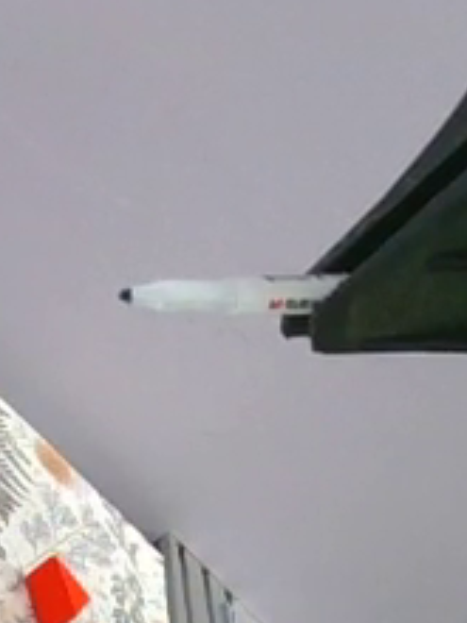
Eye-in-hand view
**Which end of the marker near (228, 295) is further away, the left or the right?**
Right.

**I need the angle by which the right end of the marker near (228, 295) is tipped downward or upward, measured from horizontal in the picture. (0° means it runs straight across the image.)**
Up by 1 degree.

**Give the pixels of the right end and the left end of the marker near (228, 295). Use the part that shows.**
(340, 294) and (120, 297)

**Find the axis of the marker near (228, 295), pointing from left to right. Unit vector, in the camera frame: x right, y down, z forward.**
x=0.96, y=0.01, z=0.28

